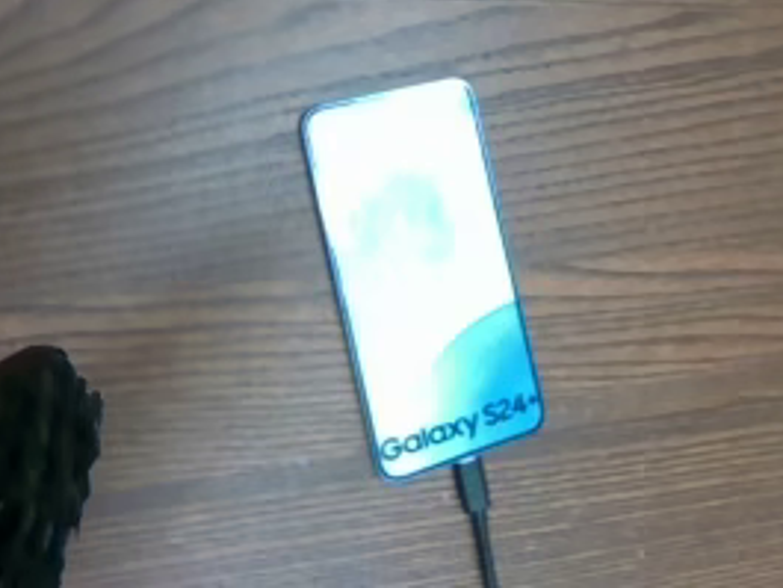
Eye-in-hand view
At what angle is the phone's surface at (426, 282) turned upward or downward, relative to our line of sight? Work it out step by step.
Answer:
Normal (right, down, forward): [0.19, 0.09, -0.98]
Result: Downward by 5 degrees.
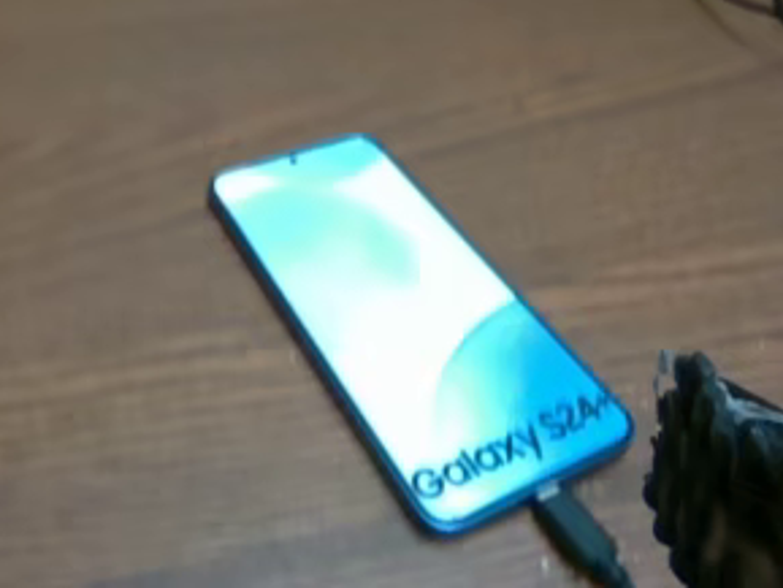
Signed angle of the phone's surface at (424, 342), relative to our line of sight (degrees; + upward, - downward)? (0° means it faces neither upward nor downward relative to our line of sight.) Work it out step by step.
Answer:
Normal (right, down, forward): [0.12, -0.67, -0.73]
Result: 40
